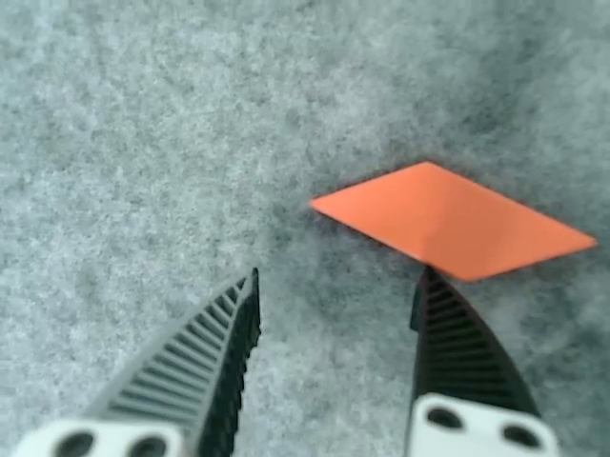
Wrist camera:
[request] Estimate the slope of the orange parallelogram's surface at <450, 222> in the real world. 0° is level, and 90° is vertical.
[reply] 3°.
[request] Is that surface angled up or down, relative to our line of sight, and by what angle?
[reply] 2° down.
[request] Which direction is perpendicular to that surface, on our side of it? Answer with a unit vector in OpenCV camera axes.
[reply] (-0.14, 0.05, -0.99)
